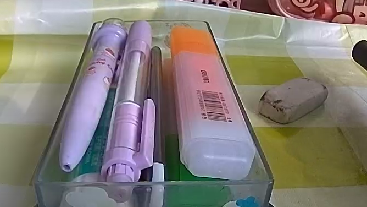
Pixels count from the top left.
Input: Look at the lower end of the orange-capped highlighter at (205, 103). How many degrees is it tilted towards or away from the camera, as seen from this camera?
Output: towards the camera by 64 degrees
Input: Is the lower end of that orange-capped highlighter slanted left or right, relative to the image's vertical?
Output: right
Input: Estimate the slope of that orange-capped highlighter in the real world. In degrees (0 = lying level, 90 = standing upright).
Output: 1 degree
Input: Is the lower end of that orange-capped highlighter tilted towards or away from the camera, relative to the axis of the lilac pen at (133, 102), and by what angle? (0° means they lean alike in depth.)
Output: 0 degrees
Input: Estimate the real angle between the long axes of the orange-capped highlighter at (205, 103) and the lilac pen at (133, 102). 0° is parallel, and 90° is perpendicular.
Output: 1 degree
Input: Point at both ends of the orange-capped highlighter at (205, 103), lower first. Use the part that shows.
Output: (223, 184) and (187, 23)
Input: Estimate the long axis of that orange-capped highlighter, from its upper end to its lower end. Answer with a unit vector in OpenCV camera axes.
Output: (0.06, 0.49, -0.87)
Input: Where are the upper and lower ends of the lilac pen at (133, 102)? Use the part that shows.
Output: (137, 20) and (130, 183)
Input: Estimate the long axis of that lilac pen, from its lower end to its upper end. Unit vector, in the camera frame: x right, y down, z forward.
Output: (-0.08, -0.49, 0.87)
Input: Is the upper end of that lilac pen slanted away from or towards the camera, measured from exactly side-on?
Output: away from the camera
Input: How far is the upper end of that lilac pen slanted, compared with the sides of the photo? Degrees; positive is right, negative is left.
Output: 3
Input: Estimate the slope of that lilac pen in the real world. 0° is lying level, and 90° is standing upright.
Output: 1 degree
